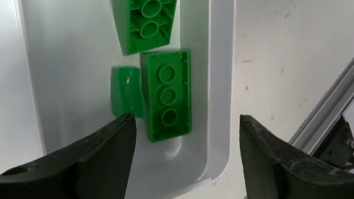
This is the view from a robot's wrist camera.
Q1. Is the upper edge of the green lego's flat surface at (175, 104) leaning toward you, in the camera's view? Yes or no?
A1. yes

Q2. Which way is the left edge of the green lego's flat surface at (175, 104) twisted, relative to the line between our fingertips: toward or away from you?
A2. toward

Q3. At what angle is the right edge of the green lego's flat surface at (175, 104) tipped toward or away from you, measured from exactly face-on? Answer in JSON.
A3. {"direction": "away", "degrees": 25}

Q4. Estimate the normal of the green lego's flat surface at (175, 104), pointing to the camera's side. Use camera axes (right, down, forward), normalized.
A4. [0.41, 0.20, -0.89]

